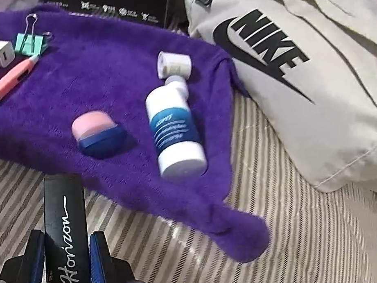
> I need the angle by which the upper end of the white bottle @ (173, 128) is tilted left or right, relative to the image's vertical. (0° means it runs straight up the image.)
left by 13 degrees
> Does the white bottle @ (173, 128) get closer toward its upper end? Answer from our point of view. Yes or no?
no
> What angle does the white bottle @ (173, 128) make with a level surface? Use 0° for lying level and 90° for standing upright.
1 degree
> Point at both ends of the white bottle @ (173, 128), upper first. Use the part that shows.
(160, 78) and (182, 178)
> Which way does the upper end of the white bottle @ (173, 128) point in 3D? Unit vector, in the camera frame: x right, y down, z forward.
x=-0.19, y=-0.80, z=0.57
